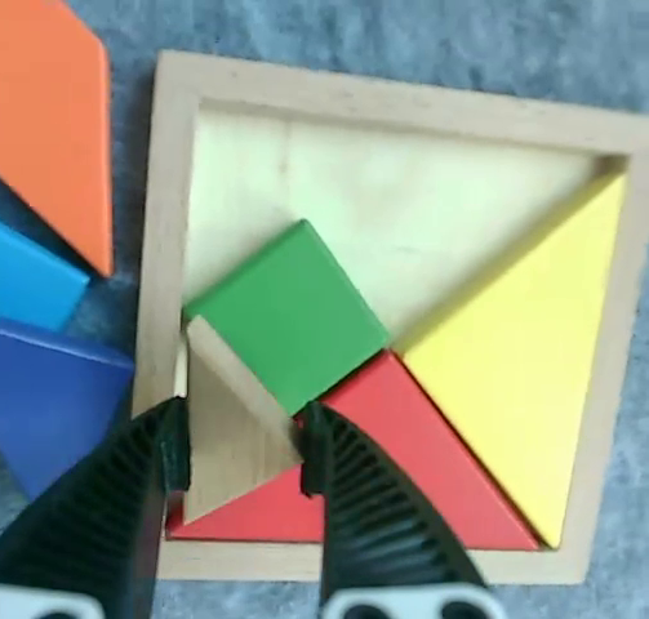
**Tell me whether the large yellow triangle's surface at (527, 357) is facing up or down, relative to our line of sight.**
down

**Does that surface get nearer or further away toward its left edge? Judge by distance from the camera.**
nearer

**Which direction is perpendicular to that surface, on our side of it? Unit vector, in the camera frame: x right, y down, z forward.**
(0.25, 0.15, -0.96)

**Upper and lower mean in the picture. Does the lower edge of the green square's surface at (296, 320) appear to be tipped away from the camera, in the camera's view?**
yes

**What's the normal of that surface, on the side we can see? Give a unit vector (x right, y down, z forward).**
(0.23, 0.15, -0.96)

